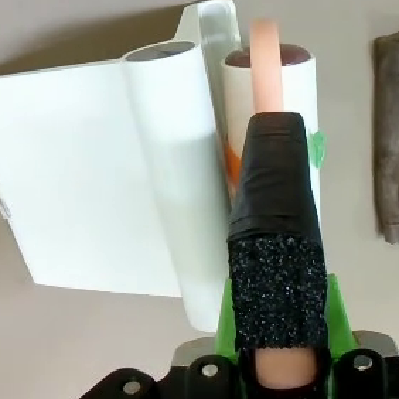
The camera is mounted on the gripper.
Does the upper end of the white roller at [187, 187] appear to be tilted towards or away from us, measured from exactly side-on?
Towards us.
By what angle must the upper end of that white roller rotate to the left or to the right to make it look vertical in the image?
Turn it to the right by 10 deg.
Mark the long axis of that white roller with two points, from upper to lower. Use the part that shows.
[162, 42] and [214, 331]
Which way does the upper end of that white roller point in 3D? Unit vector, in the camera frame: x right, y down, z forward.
(-0.15, -0.86, -0.48)
